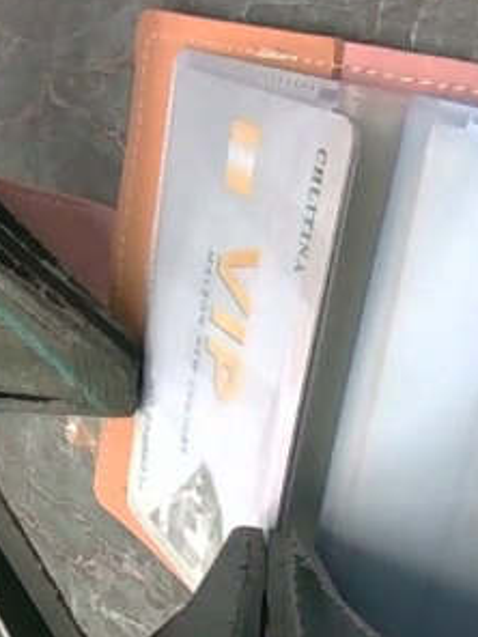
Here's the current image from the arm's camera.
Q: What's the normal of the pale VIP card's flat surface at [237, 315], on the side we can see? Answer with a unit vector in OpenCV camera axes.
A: (-0.83, 0.00, -0.55)
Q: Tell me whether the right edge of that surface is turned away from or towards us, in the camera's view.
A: Towards.
